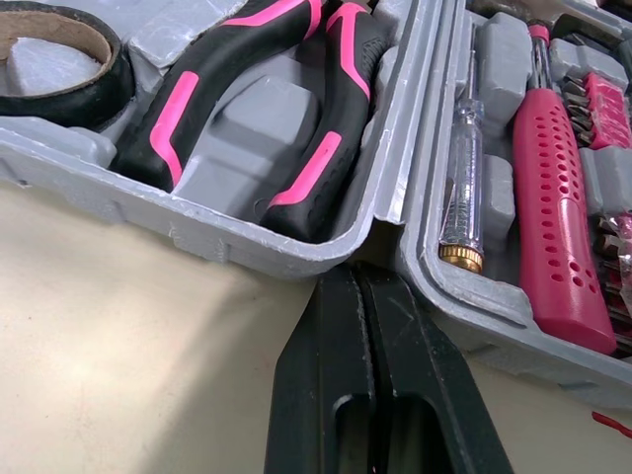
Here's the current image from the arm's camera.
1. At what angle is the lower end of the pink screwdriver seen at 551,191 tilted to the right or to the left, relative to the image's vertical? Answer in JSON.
{"direction": "right", "degrees": 6}
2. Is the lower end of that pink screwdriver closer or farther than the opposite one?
closer
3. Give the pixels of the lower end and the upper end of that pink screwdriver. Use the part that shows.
567,351 and 532,25
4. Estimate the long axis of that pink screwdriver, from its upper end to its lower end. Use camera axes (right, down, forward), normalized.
x=-0.27, y=0.78, z=-0.56
